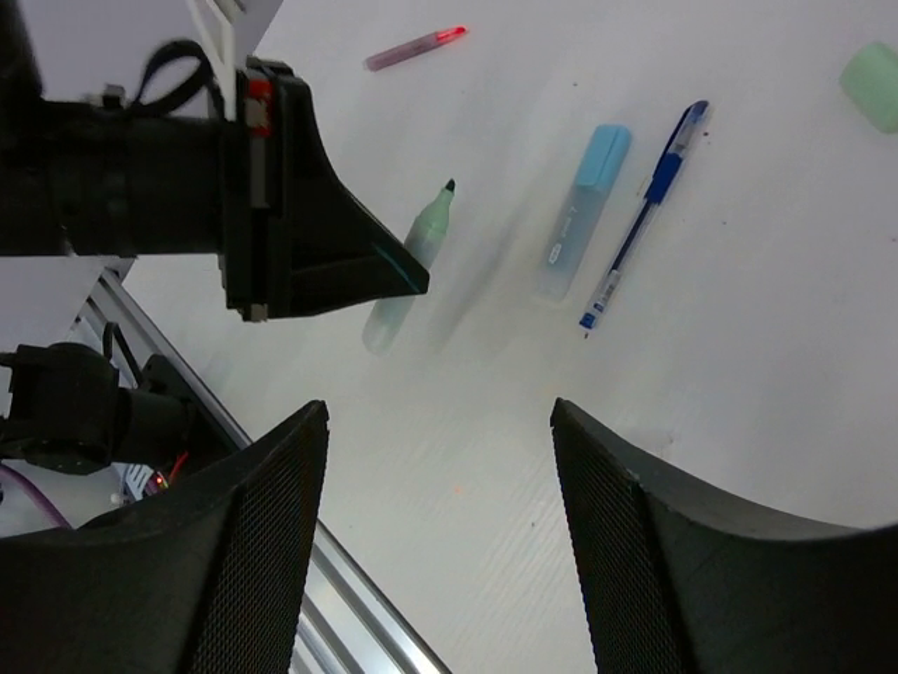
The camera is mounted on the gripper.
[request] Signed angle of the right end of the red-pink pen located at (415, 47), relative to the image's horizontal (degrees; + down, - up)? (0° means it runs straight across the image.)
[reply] -20
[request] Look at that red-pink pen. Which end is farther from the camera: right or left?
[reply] Left
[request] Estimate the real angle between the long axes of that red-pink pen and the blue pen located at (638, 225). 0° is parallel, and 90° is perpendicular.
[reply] 64 degrees
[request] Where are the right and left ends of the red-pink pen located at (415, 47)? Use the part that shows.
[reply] (467, 29) and (365, 66)
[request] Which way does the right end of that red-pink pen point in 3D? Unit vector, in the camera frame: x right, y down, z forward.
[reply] (0.86, -0.04, -0.51)
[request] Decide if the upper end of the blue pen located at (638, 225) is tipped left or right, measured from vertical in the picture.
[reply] Right
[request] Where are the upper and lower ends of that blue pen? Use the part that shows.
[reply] (702, 99) and (582, 335)
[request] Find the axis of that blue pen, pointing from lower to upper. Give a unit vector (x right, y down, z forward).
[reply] (0.45, -0.89, -0.02)
